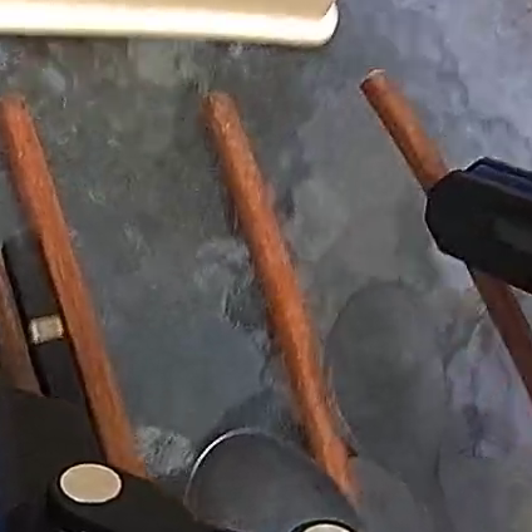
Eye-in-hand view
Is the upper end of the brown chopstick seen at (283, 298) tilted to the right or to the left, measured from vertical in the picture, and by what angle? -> left by 17°
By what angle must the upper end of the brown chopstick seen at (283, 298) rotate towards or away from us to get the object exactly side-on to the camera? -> turn it towards us by 20°
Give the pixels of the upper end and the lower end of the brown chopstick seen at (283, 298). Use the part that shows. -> (211, 93) and (340, 506)
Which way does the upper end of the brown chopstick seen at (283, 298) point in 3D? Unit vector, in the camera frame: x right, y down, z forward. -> (-0.30, -0.88, 0.35)
